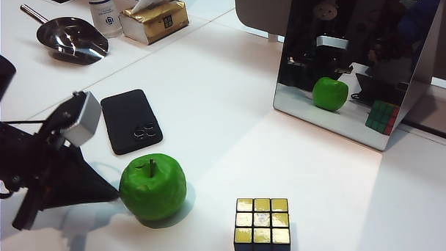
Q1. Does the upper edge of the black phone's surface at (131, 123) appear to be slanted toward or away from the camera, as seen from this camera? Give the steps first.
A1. Normal (right, down, forward): [-0.11, -0.77, -0.63]
Result: Away.

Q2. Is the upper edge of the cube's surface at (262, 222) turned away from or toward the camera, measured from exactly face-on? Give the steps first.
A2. Normal (right, down, forward): [-0.09, -0.77, -0.63]
Result: Away.

